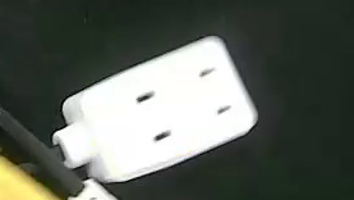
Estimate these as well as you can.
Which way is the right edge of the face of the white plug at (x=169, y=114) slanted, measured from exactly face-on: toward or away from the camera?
Away from the camera.

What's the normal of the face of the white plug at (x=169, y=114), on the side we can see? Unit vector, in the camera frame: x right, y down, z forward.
[0.43, -0.17, -0.89]

